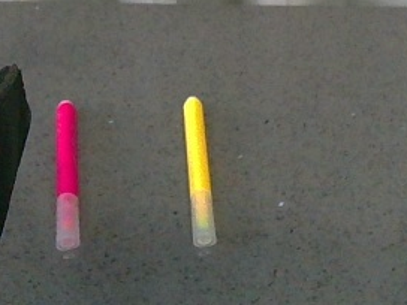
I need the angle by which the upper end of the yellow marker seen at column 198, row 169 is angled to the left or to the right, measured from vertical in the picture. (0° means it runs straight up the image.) 6° left
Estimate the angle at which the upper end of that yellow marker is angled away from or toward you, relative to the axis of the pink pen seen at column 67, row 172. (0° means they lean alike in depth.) 0°
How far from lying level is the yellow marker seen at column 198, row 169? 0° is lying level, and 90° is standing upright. 4°
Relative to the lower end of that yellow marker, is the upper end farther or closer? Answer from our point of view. farther
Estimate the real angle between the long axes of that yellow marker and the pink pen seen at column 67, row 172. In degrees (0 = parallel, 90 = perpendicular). 6°
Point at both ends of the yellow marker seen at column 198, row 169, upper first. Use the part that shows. column 191, row 97 and column 205, row 246
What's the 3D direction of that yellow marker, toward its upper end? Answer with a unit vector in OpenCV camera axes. x=-0.09, y=-0.77, z=0.63
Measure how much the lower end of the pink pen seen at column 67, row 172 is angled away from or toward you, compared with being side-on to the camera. 40° toward
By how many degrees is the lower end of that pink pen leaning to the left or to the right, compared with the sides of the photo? 0°
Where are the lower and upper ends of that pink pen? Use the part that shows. column 68, row 250 and column 67, row 100
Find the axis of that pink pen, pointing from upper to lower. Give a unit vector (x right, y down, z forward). x=0.19, y=0.75, z=-0.63
